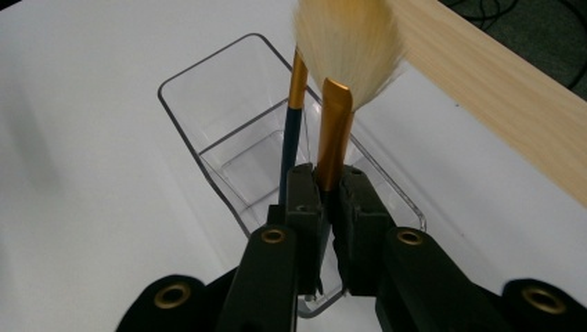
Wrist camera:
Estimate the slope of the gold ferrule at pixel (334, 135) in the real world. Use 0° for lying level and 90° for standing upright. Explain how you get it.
Ends: lower (328, 190); upper (340, 78)
Axis, upper to lower (right, down, forward): (-0.03, 0.86, 0.51)
Up: (-0.11, -0.39, -0.92)
Result: 53°

